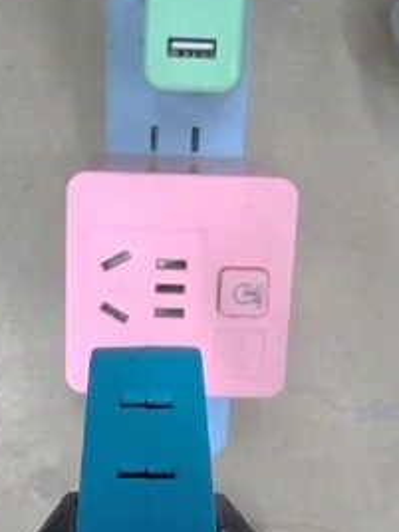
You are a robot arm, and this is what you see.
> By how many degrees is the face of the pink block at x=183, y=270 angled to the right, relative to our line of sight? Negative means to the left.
2
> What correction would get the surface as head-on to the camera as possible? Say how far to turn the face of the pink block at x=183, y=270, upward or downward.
turn it 11° up
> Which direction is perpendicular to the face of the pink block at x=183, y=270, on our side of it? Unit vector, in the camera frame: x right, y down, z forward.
[0.06, 0.19, -0.98]
